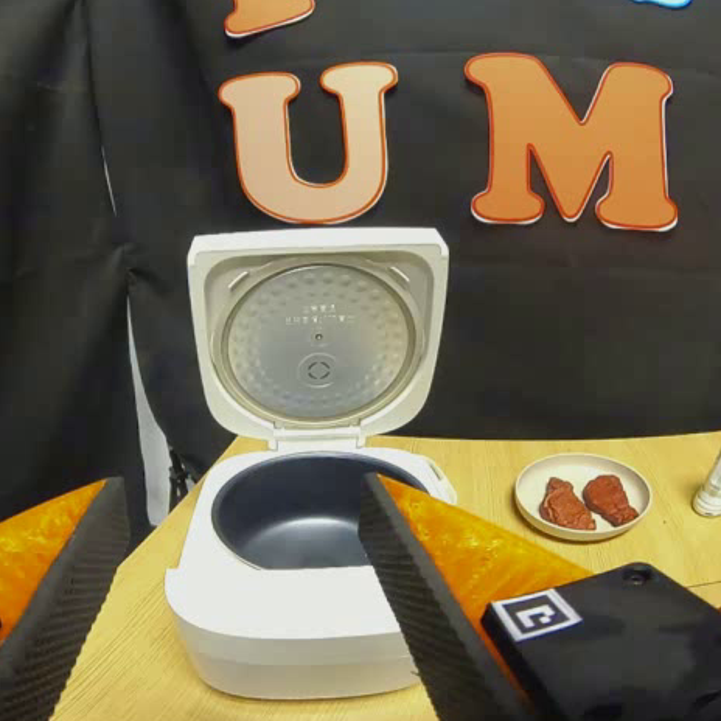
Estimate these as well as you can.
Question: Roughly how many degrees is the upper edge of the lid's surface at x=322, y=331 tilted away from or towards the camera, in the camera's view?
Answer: 29 degrees towards

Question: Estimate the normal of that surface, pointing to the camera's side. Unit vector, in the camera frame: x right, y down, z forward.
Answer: x=0.08, y=0.54, z=-0.84

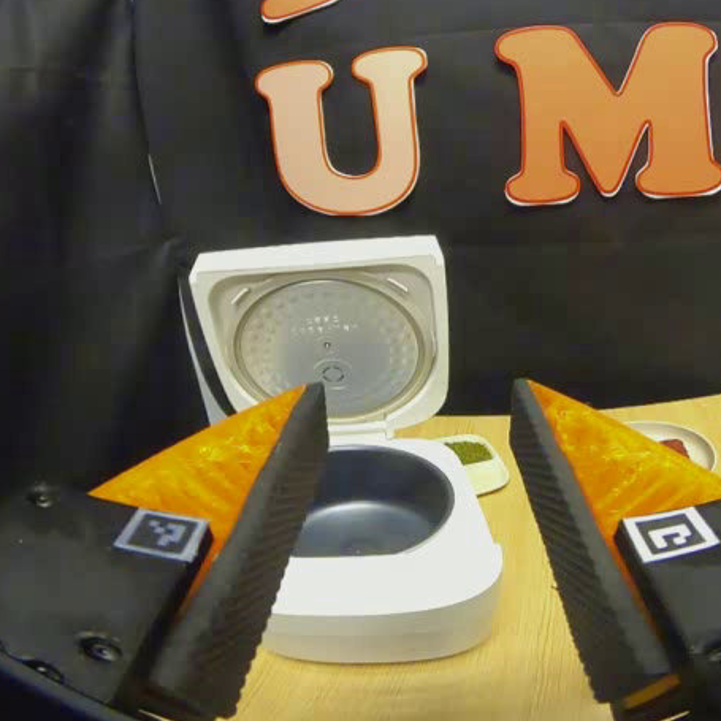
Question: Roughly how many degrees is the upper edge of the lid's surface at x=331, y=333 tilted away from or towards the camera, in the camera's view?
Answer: 34 degrees towards

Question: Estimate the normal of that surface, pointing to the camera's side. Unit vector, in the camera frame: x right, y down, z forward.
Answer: x=-0.03, y=0.61, z=-0.79

